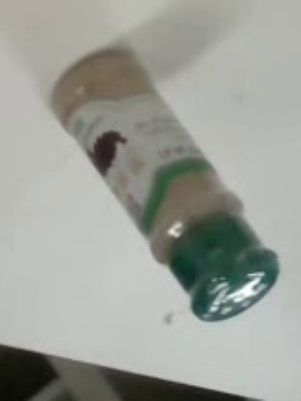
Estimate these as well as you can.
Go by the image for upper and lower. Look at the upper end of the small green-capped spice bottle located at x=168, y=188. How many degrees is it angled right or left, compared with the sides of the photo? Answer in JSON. {"direction": "left", "degrees": 34}
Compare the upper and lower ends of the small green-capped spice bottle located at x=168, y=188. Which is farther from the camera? upper
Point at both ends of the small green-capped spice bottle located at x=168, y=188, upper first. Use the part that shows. x=80, y=60 and x=249, y=307
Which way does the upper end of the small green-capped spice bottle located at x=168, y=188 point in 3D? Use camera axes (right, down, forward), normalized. x=-0.49, y=-0.75, z=0.46
